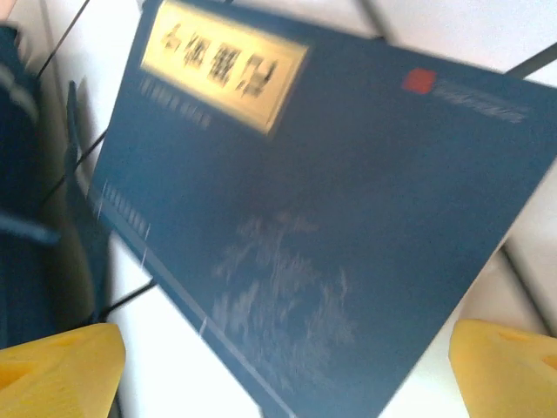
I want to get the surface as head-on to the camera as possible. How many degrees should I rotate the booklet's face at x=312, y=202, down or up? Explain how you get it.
Normal (right, down, forward): (-0.57, -0.05, -0.82)
Result: turn it down by 4 degrees

